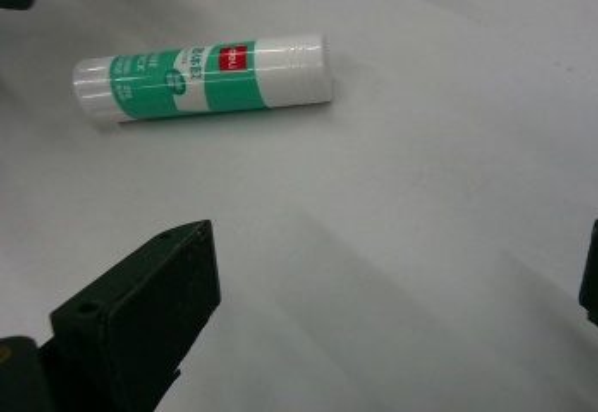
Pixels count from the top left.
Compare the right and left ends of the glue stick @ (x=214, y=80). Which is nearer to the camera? The right end.
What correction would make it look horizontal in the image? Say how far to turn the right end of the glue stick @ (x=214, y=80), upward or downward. Turn it 8° downward.
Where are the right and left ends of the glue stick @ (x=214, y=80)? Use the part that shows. (x=329, y=64) and (x=77, y=98)
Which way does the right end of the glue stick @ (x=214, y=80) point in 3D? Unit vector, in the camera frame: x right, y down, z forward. [0.97, -0.11, -0.22]
